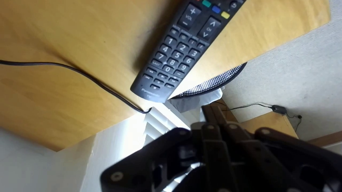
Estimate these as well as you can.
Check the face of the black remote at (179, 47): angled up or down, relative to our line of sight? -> down
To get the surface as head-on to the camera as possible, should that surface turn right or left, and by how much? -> turn it 2 deg left
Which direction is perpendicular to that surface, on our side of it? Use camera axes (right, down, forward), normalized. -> [0.00, 0.69, -0.73]
